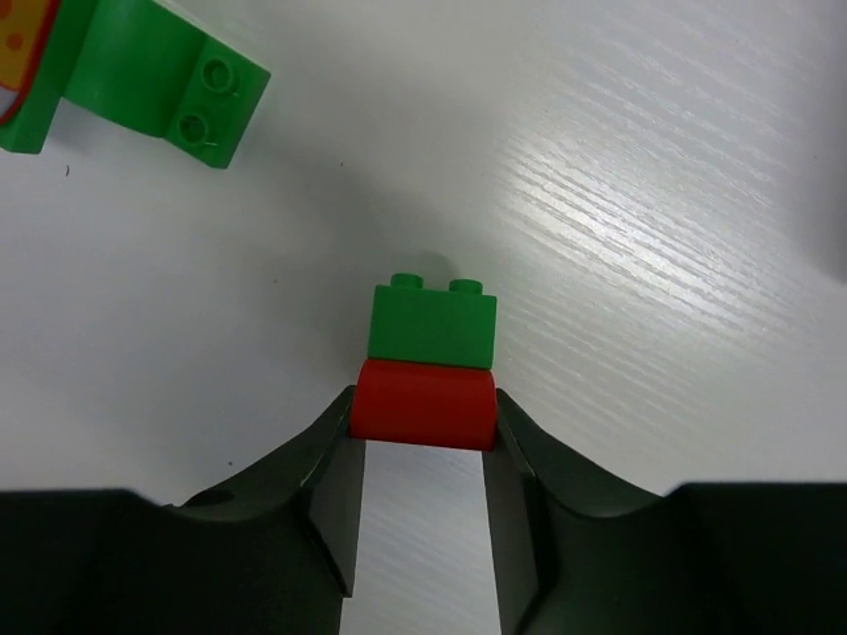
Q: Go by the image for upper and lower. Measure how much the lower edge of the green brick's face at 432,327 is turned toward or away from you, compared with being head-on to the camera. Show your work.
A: Normal (right, down, forward): (-0.01, -0.14, -0.99)
Result: Toward by 7 degrees
